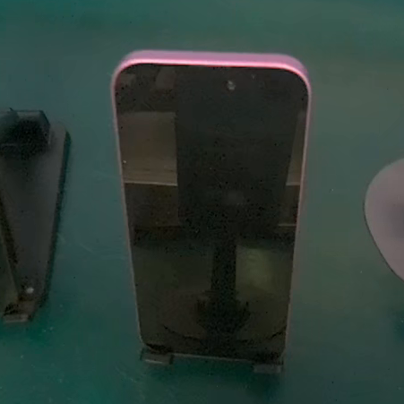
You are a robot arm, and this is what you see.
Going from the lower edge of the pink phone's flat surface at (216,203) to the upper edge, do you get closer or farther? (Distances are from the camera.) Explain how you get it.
Normal (right, down, forward): [-0.11, 0.60, -0.79]
Result: Closer.

